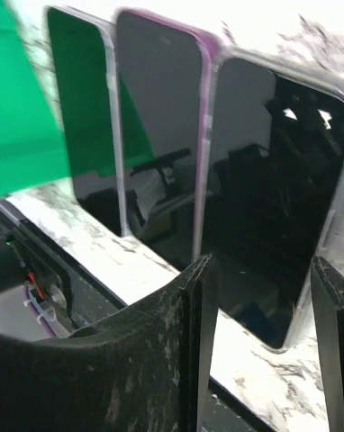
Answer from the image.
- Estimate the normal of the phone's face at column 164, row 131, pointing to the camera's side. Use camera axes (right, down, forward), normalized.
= [-0.77, 0.36, -0.53]
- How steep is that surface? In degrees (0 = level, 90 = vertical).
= 1 deg.
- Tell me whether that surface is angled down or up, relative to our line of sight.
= Down.
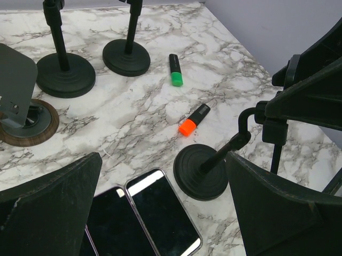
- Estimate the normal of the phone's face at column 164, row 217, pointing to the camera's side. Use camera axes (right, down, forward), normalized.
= [0.30, -0.49, -0.82]
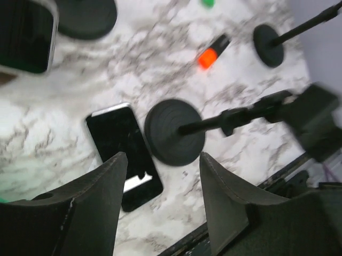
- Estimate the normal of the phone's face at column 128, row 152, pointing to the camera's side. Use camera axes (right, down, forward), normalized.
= [0.49, -0.14, -0.86]
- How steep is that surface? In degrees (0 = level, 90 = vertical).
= 1 deg.
